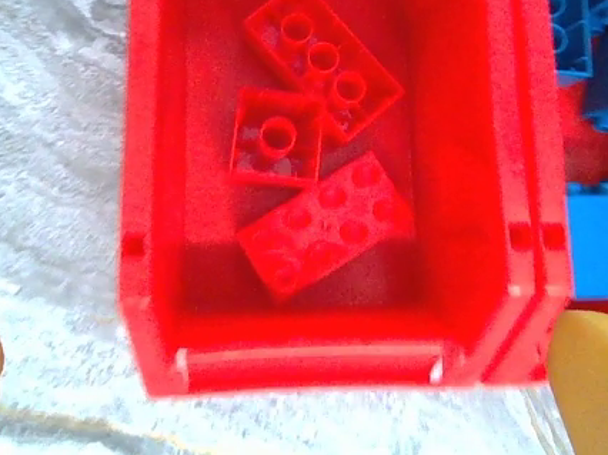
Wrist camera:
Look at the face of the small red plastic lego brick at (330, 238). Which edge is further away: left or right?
Right

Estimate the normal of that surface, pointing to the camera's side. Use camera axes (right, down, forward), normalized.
[0.11, -0.08, -0.99]

